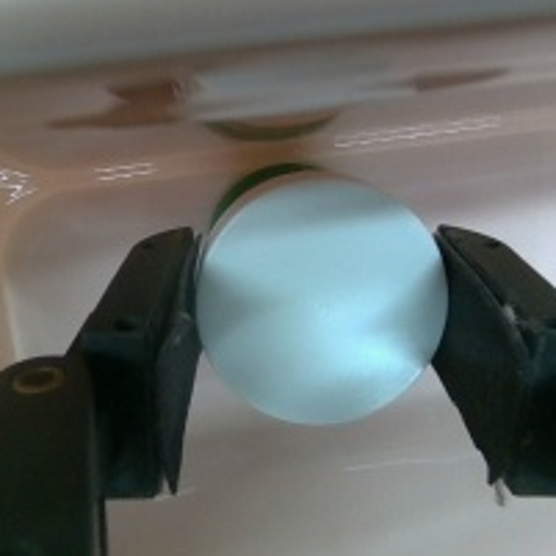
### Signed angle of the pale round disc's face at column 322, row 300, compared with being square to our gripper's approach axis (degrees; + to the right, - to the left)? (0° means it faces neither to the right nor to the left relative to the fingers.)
3

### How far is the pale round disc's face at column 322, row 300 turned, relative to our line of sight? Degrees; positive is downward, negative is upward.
14

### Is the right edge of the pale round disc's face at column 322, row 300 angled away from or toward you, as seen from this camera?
away from me

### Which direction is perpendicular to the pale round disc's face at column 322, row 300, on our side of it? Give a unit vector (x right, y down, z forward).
x=0.08, y=0.20, z=-0.98

